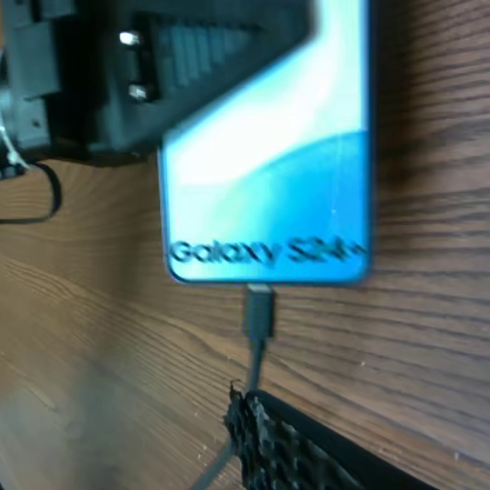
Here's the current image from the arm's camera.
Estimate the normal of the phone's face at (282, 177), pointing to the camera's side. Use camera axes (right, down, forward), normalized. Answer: x=-0.05, y=0.15, z=-0.99
